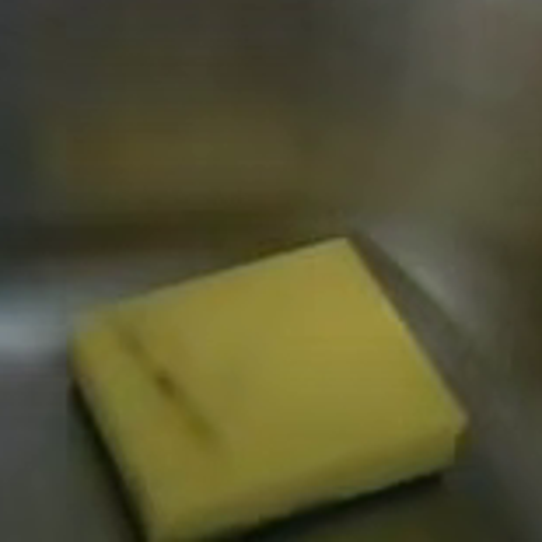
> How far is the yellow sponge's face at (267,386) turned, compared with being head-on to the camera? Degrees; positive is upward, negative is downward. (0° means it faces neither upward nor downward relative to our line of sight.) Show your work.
Normal (right, down, forward): x=0.16, y=-0.57, z=-0.81
Result: 31
